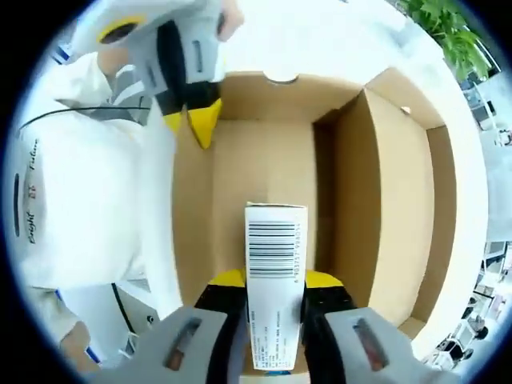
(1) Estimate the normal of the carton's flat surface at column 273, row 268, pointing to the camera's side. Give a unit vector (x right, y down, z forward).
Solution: (-0.07, -0.07, -1.00)
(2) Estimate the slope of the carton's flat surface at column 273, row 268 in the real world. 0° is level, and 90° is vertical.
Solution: 1 degree
